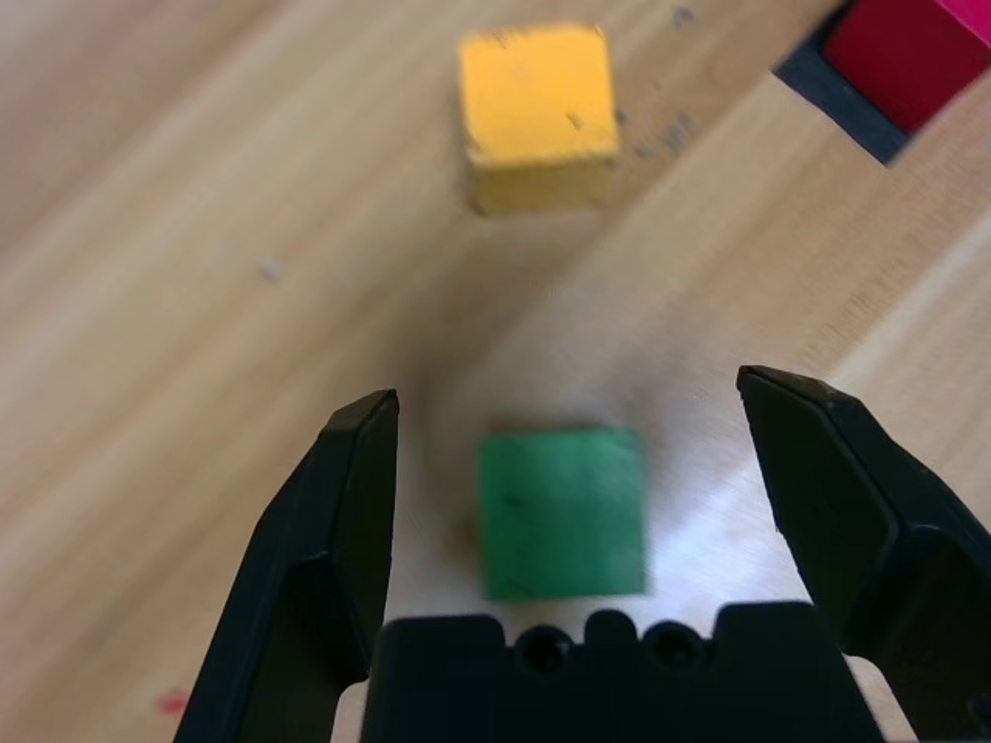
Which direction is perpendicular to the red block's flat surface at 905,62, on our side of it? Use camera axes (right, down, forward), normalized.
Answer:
[-0.73, 0.68, -0.06]
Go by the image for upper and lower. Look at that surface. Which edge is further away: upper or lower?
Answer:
Lower
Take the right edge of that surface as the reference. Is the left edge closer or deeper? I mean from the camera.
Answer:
Deeper
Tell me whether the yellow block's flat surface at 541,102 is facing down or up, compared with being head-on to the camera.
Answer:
Up
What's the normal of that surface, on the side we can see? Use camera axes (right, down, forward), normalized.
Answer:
[-0.03, -0.12, -0.99]
